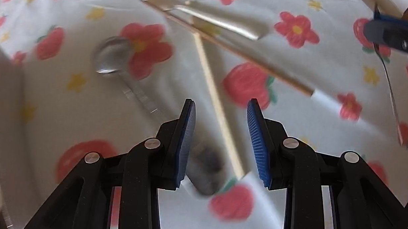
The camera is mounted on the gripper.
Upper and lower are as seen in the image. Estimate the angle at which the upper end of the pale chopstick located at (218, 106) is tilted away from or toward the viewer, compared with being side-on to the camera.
20 degrees away from the viewer

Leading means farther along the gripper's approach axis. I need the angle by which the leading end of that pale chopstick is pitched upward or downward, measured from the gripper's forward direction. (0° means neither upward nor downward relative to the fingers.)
42 degrees upward

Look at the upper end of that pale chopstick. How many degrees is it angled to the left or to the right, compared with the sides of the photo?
17 degrees to the left

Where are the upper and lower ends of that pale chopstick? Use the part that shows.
(196, 32) and (241, 179)

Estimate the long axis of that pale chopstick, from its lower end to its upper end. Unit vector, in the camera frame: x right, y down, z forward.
x=-0.25, y=-0.93, z=0.28

